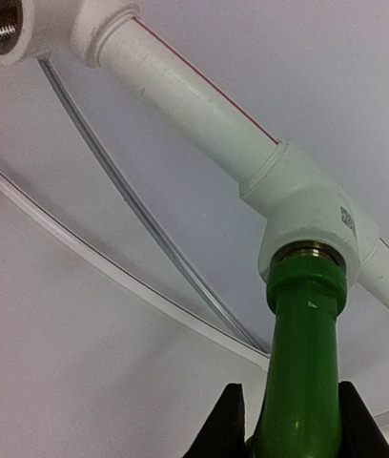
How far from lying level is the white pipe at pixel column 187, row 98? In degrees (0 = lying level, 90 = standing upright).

4°

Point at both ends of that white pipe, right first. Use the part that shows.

column 260, row 169 and column 113, row 28

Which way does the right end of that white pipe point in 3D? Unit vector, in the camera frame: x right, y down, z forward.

[0.75, 0.64, 0.18]

